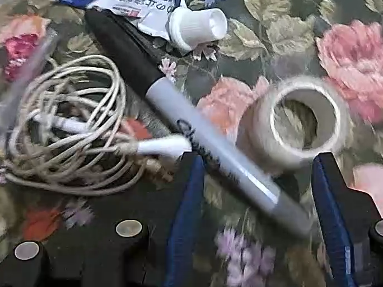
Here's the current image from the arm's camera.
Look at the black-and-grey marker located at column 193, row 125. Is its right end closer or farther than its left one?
closer
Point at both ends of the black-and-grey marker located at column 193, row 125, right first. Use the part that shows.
column 308, row 232 and column 86, row 11
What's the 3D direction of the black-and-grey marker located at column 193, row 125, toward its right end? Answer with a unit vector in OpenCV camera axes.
(0.70, 0.70, -0.12)
